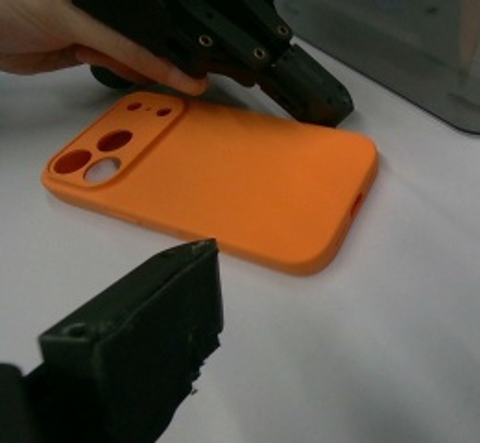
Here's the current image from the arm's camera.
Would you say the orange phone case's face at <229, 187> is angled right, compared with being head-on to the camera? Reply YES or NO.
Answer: NO
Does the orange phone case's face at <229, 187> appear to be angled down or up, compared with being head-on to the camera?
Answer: up
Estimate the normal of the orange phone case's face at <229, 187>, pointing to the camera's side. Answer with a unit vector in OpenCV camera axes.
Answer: (-0.32, -0.60, -0.74)
